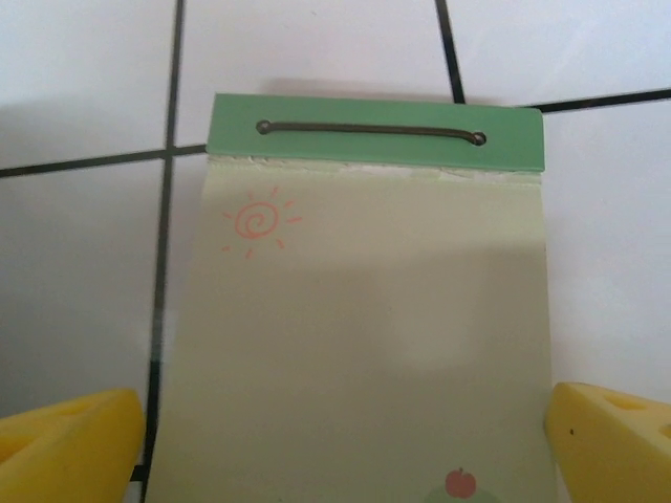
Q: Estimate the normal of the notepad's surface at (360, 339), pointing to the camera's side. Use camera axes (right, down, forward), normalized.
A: (-0.04, -0.32, -0.95)
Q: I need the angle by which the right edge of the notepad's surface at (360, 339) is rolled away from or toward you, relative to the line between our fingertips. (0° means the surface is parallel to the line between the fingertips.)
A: 1 degree toward me.
